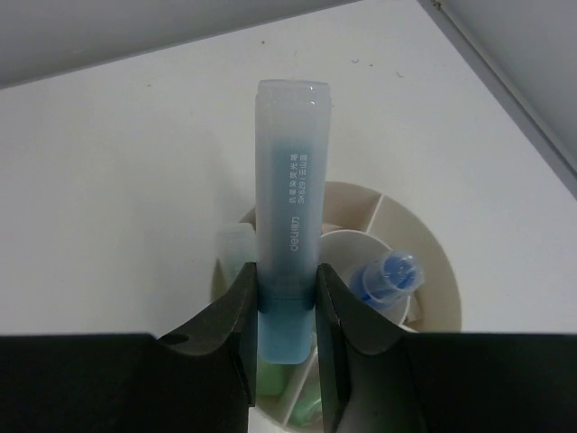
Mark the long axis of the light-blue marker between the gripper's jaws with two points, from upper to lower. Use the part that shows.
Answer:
(293, 81) and (285, 363)
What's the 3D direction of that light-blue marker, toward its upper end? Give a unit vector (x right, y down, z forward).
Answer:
[0.03, -0.92, -0.38]
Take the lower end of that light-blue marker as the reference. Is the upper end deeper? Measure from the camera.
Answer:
no
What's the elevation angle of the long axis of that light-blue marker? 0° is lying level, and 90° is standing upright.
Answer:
45°
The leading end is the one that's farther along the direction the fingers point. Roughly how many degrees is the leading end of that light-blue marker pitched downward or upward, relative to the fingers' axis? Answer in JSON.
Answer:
{"direction": "up", "degrees": 64}
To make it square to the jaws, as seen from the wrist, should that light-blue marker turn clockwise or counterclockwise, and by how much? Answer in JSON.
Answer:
{"turn": "CCW", "degrees": 2}
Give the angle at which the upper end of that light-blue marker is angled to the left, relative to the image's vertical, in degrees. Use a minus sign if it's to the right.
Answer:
-2
